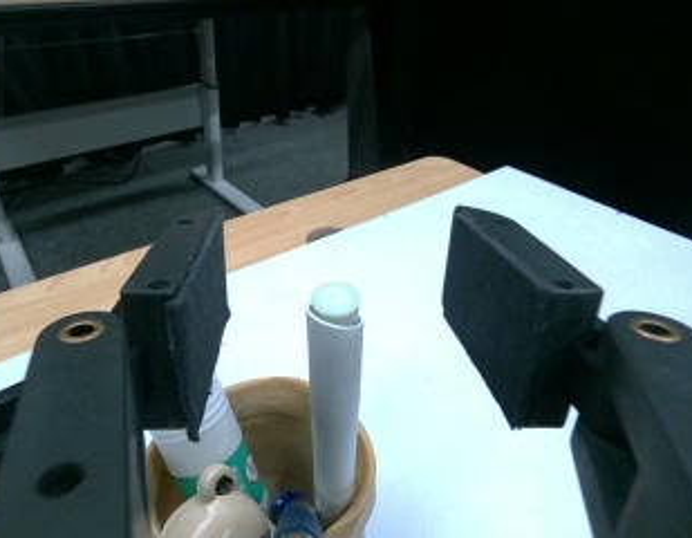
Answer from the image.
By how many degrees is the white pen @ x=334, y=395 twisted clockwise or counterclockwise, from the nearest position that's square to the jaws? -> counterclockwise by 3°
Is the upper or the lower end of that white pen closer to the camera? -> the upper end
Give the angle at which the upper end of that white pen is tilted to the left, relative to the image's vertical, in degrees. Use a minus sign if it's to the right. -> 0
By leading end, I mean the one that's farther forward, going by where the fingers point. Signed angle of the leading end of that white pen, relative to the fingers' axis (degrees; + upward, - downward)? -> -68
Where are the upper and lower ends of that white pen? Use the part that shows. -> x=334, y=283 and x=335, y=519
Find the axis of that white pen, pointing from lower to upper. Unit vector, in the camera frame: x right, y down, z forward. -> (0.01, -0.77, -0.63)
